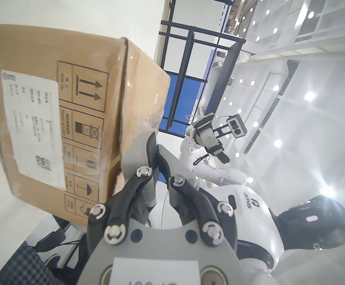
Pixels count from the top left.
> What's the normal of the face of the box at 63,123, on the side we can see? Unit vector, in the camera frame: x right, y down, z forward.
[-0.06, 0.37, -0.93]
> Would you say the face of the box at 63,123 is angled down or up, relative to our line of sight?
Down
